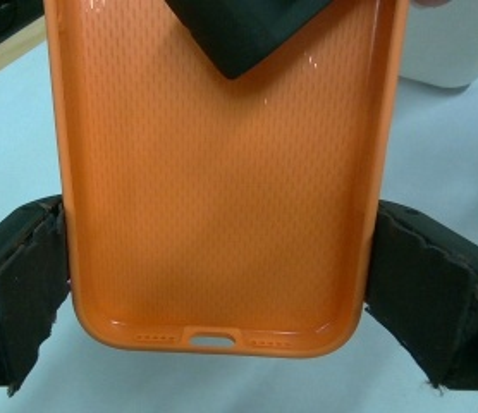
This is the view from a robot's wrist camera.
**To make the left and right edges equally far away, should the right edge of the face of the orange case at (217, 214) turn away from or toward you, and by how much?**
0 degrees

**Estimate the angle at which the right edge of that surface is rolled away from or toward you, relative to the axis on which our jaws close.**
5 degrees toward

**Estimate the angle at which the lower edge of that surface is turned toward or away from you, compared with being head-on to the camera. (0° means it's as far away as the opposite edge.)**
7 degrees away

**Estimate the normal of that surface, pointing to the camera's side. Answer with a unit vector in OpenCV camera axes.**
x=0.06, y=0.11, z=-0.99

